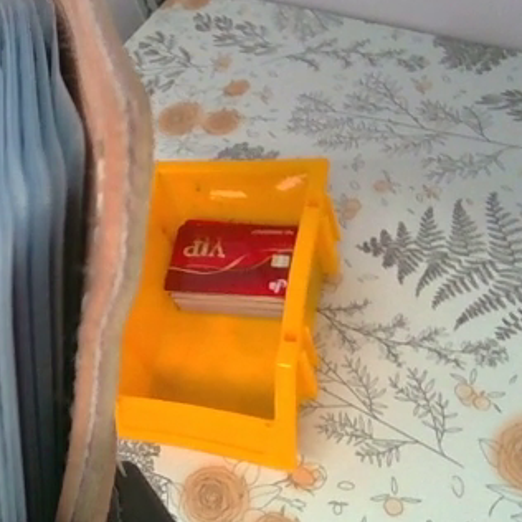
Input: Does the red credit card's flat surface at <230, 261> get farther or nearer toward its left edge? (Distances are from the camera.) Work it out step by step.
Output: Normal (right, down, forward): [-0.20, -0.50, -0.84]
Result: Farther
